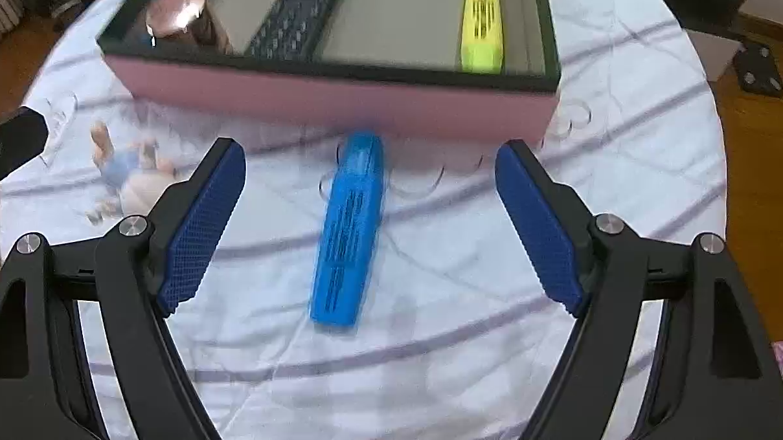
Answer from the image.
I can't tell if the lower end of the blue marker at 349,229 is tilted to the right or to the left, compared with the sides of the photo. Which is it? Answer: Left
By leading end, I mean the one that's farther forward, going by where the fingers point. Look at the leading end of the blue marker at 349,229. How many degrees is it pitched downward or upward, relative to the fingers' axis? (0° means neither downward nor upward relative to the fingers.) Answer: 34 degrees up
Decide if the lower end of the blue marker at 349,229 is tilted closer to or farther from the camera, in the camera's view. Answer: Closer
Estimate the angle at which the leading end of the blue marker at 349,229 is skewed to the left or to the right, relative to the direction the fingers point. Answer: 11 degrees right
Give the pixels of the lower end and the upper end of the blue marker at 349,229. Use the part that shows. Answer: 330,325 and 367,132
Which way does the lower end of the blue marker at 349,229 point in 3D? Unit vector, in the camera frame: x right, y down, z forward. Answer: [-0.13, 0.95, -0.28]
